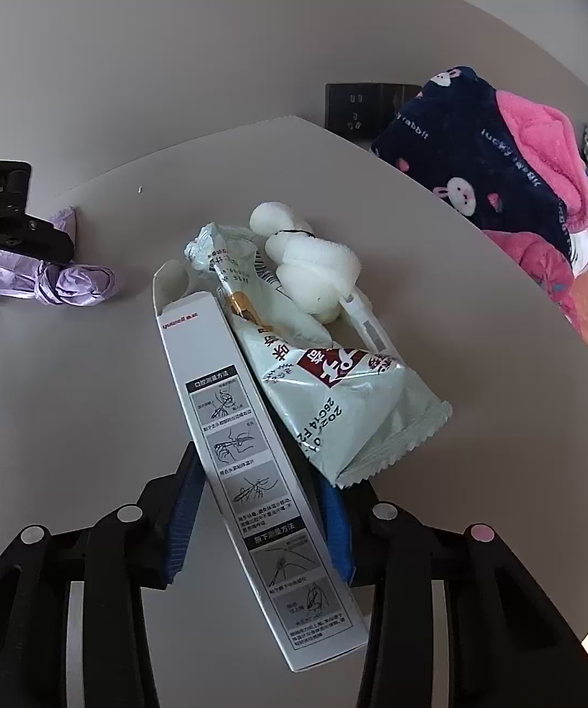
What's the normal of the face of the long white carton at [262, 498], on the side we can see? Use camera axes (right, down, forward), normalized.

[-0.04, -0.46, -0.89]

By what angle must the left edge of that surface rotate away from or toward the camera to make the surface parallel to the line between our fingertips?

Turn it toward the camera by 8 deg.

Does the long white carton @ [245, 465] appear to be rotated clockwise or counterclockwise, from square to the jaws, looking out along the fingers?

Counterclockwise.

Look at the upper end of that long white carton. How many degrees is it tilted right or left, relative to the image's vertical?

Left by 22 deg.

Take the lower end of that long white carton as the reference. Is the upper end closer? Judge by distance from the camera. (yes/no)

No.

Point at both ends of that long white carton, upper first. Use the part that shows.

[171, 261] and [331, 659]

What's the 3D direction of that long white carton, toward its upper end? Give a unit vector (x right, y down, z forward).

[-0.41, -0.80, 0.43]

